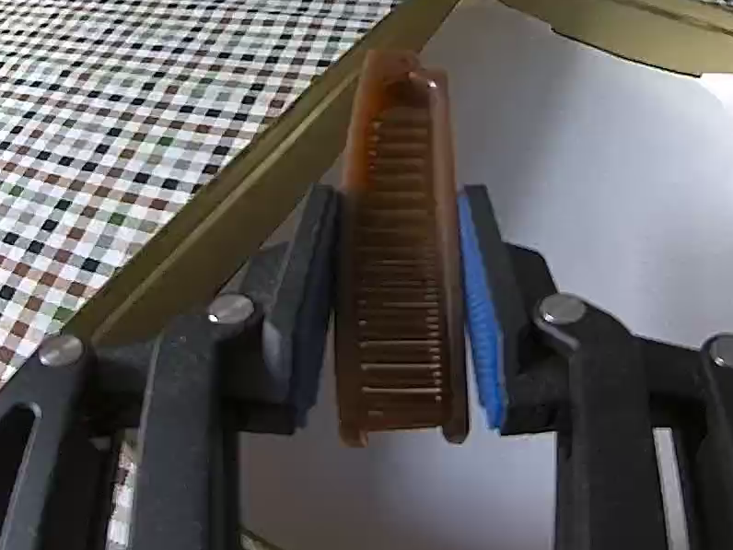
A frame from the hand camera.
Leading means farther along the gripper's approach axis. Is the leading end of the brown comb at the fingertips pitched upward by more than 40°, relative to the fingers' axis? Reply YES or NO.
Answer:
NO
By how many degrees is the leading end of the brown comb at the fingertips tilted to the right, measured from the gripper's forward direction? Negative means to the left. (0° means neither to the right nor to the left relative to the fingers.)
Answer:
0
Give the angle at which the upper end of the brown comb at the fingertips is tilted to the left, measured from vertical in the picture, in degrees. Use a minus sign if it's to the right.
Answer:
1
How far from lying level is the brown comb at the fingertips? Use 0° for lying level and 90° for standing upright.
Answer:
14°
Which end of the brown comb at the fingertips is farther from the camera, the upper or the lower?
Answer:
Upper
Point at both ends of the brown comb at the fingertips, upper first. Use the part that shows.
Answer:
(398, 50) and (403, 444)
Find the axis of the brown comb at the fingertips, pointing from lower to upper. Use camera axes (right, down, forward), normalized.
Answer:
x=0.02, y=-0.93, z=0.37
